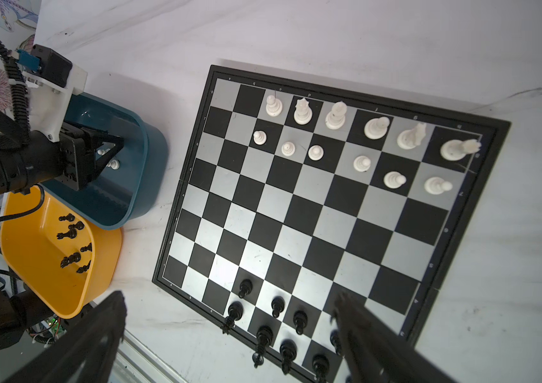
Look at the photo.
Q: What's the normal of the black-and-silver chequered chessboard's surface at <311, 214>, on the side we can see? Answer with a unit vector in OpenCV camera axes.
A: [-0.17, 0.04, -0.98]
